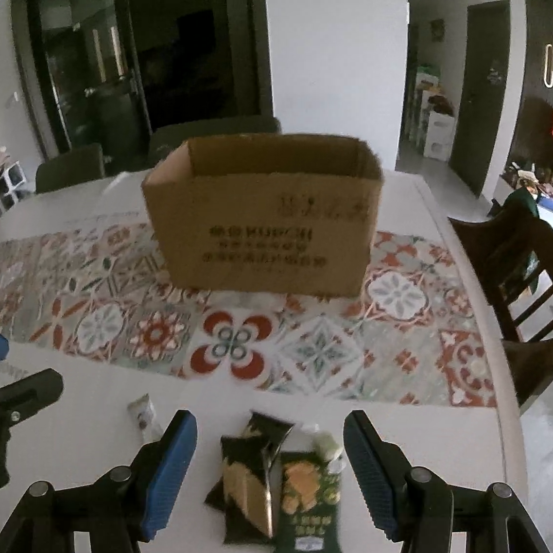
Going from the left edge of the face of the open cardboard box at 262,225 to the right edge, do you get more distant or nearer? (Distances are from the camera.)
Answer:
Nearer.
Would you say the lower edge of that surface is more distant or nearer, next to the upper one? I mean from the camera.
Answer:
More distant.
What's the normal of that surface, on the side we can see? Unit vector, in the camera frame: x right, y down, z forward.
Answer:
[-0.12, 0.68, -0.72]
